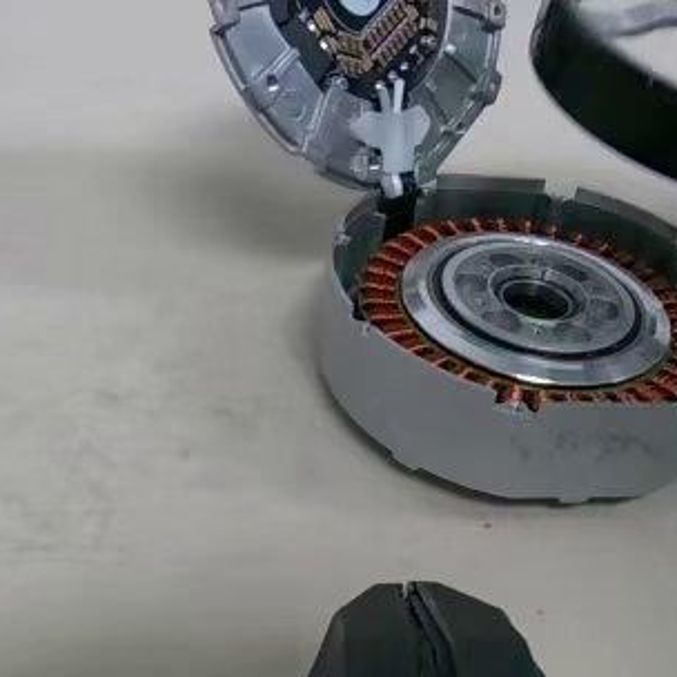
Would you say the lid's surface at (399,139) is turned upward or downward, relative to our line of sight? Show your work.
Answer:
Normal (right, down, forward): (0.60, -0.18, -0.78)
Result: upward
